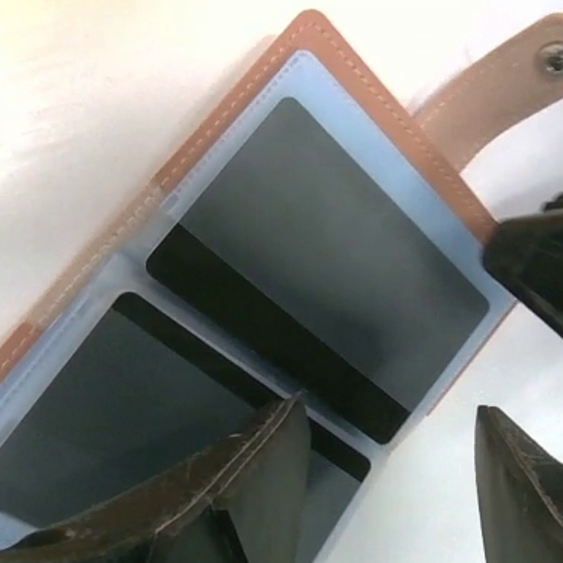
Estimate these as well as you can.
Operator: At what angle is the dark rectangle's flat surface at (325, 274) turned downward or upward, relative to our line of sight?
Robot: 4° down
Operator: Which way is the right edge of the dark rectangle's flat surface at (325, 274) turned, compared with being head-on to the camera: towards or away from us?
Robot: Away
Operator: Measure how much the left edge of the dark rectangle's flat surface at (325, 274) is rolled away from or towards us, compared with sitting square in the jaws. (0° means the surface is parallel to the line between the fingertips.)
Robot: 34° towards
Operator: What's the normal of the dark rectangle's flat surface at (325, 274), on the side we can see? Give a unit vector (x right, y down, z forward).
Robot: [0.38, 0.07, -0.92]
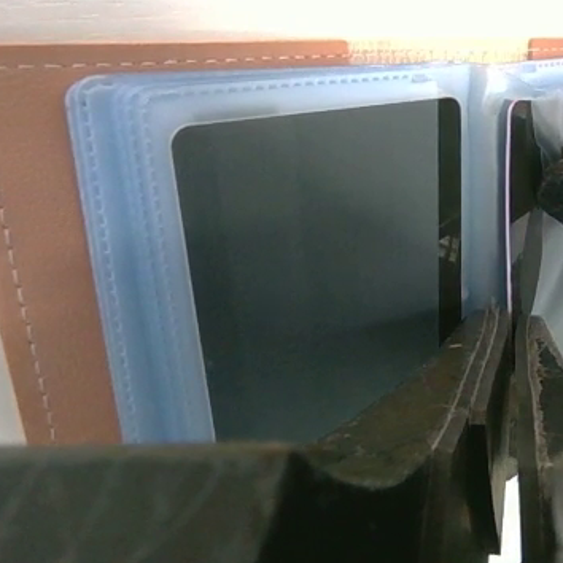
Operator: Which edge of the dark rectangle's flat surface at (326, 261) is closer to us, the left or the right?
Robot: Left
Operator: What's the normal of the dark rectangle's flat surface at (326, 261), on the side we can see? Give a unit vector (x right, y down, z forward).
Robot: [0.38, 0.27, -0.89]
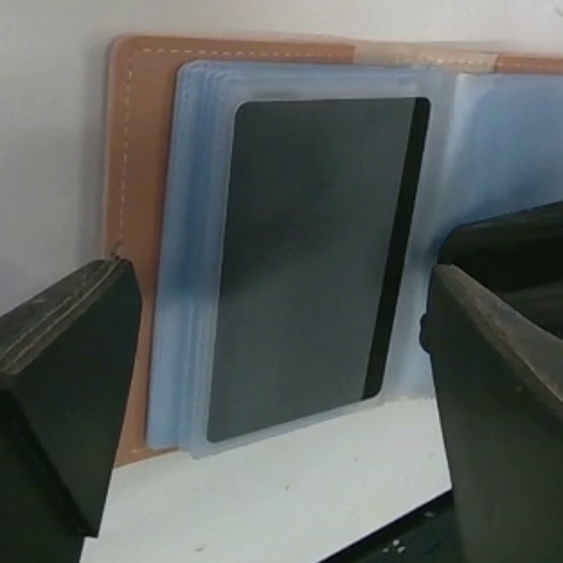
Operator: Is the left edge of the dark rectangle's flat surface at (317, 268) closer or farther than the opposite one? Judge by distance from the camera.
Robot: Closer
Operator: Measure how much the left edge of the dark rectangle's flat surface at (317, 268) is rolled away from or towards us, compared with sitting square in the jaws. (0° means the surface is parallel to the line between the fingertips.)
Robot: 29° towards
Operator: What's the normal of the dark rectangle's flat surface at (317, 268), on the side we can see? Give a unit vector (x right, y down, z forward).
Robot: [0.46, 0.43, -0.78]
